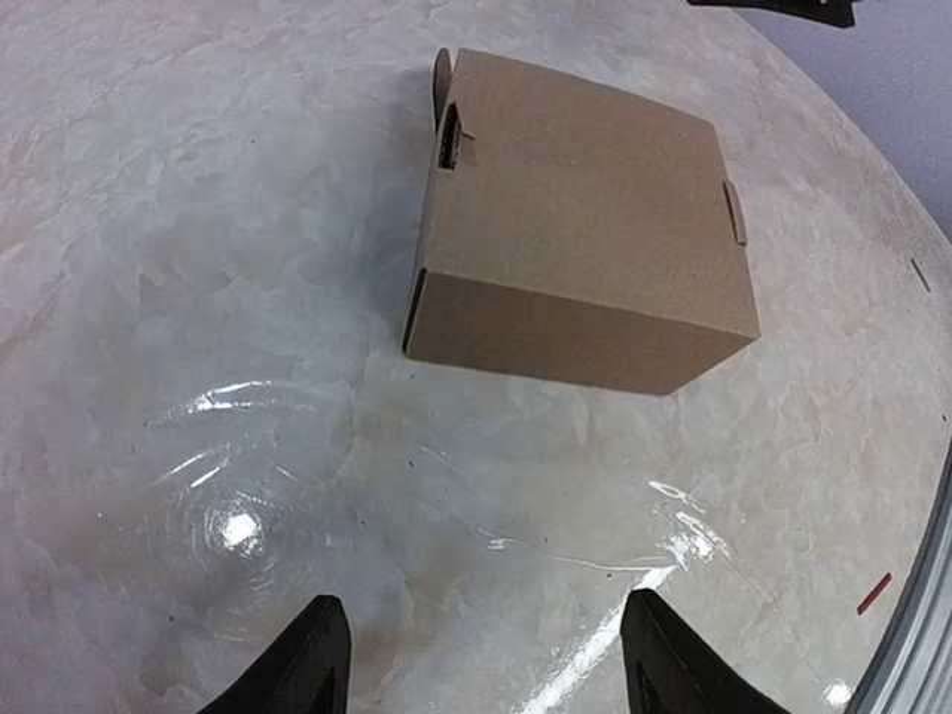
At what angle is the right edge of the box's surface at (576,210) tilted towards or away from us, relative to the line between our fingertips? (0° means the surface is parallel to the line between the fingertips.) Away by 13°.
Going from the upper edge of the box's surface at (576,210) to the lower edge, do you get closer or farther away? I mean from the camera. Closer.
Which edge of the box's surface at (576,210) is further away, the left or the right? Right.
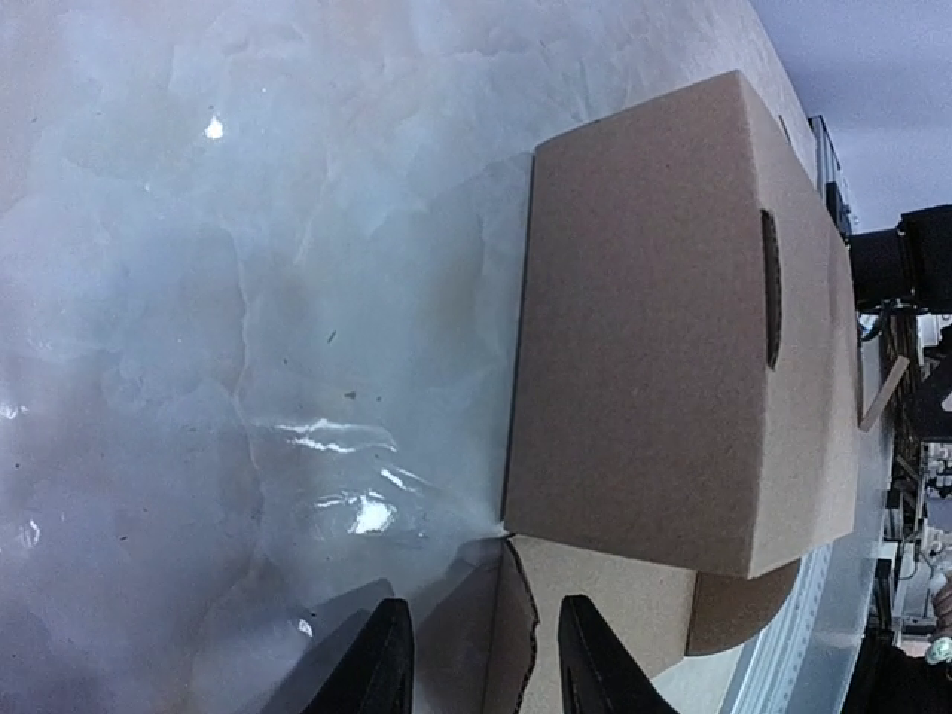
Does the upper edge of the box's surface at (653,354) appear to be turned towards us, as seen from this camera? No.
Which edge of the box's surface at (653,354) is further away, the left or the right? Left.
